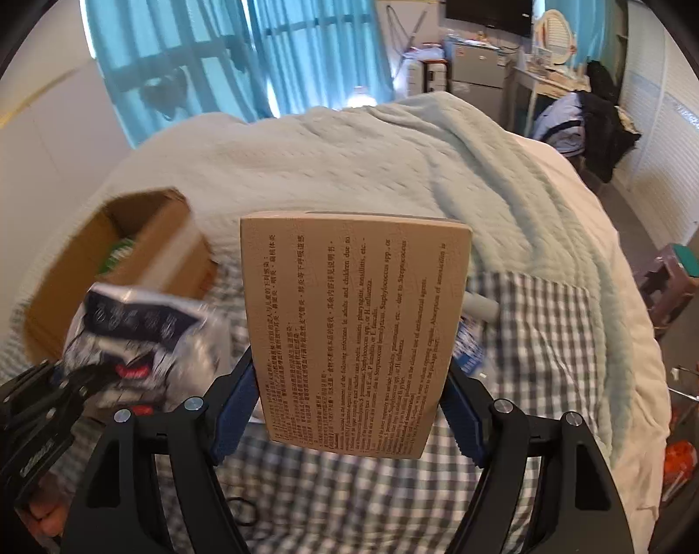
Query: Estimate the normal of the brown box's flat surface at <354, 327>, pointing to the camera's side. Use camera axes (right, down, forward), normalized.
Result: [-0.13, 0.27, -0.95]
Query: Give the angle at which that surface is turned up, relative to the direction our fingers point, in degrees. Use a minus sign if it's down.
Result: -2
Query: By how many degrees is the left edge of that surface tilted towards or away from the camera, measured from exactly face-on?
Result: away from the camera by 7°
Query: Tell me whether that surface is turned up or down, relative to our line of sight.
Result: down
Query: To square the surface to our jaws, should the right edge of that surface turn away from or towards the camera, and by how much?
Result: turn it away from the camera by 7°
